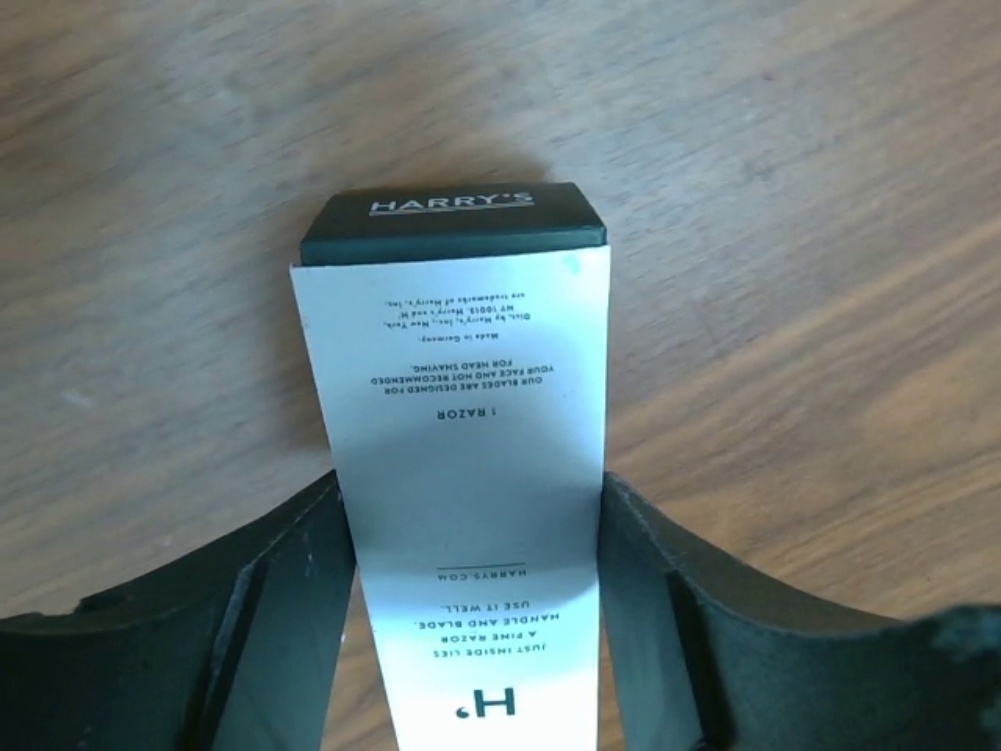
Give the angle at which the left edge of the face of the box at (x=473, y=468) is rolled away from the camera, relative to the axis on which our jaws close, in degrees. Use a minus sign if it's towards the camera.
-3
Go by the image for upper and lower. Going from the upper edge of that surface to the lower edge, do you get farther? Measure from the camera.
Yes.
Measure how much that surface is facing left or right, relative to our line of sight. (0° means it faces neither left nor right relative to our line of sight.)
Right by 1°.
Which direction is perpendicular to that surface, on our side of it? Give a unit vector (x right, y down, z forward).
[0.06, 0.44, -0.89]
